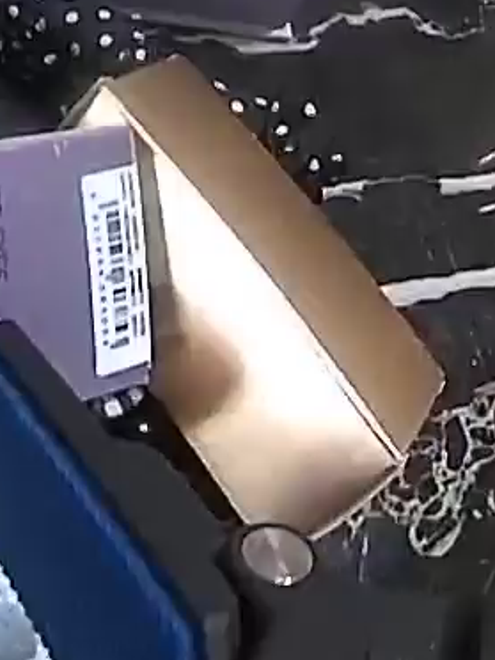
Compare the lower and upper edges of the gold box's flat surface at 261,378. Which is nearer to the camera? Upper.
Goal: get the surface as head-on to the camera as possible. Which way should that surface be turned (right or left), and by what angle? Turn it 22° right.
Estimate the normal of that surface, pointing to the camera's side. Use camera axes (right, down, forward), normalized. [-0.36, 0.32, -0.87]
